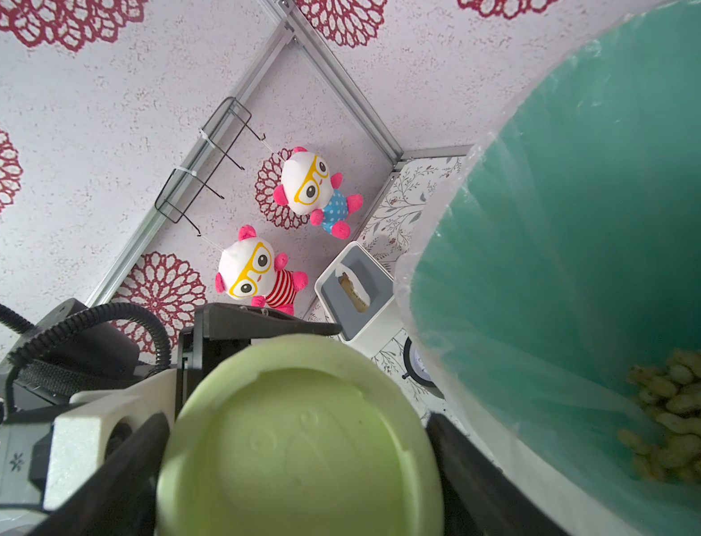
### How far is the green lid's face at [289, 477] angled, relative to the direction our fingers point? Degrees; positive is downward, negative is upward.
-33

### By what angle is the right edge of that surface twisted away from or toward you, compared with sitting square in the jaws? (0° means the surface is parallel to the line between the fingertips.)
toward by 1 deg

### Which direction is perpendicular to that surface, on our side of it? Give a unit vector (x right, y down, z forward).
x=0.14, y=-0.10, z=-0.98

